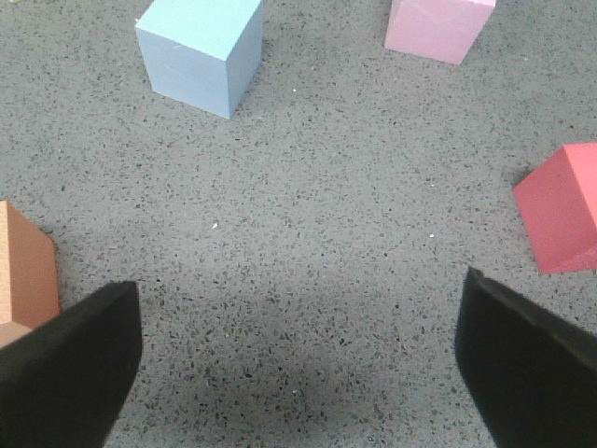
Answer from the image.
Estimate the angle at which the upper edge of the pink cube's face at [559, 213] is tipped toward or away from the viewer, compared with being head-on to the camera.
toward the viewer by 7°
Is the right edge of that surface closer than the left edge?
yep
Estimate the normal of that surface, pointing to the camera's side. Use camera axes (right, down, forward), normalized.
[-0.99, 0.07, -0.12]
